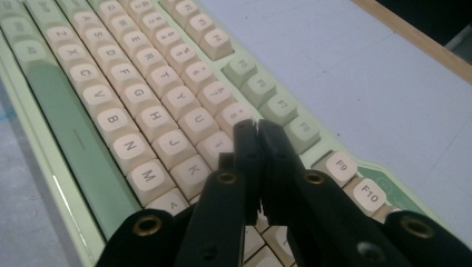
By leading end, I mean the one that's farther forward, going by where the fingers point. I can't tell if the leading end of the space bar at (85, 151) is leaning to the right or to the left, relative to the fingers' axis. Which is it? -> left
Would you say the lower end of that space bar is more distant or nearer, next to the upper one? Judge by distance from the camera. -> nearer
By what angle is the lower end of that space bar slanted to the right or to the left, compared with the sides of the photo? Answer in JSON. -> {"direction": "right", "degrees": 28}
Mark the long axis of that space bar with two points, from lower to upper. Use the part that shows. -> (126, 227) and (39, 64)
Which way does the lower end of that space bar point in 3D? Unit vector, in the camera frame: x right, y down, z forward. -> x=0.61, y=0.72, z=-0.33
